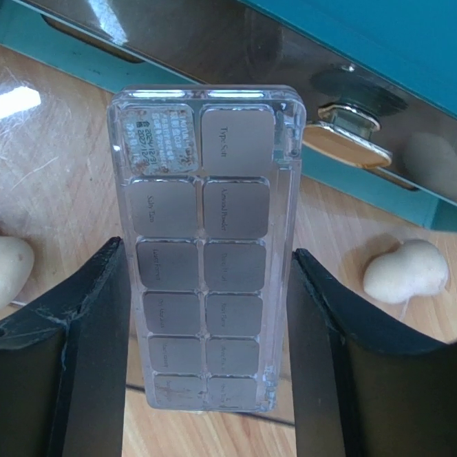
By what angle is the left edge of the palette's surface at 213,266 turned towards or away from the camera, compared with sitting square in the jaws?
Towards the camera by 1°.
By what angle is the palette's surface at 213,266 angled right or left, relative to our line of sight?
0°.
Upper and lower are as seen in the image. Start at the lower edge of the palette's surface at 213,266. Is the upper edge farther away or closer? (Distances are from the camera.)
Closer.
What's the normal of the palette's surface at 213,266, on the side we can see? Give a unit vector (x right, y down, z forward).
(0.03, 0.50, -0.87)
